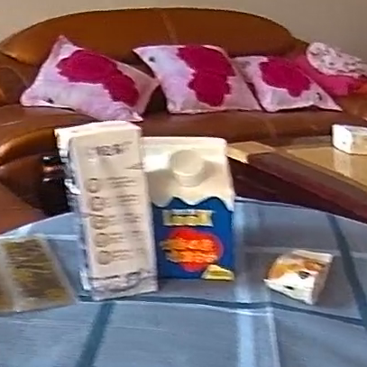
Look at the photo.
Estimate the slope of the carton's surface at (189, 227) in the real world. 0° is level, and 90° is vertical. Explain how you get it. Normal (right, down, forward): [0.14, 0.23, -0.96]
Up: [-0.03, -0.96, -0.27]
Result: 88 degrees.
